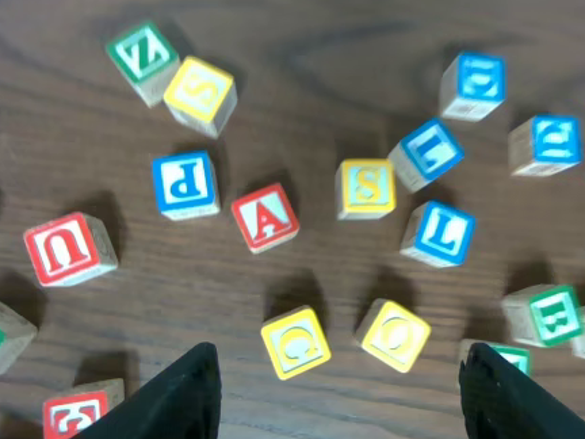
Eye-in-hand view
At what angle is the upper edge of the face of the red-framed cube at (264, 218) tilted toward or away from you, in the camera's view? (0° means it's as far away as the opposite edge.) 8 degrees away
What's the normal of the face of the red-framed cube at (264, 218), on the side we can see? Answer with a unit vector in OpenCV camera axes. x=0.04, y=-0.13, z=-0.99
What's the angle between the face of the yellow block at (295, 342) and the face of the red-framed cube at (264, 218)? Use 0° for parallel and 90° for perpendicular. 1 degree
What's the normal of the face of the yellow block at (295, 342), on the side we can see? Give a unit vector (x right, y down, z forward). x=0.03, y=-0.12, z=-0.99
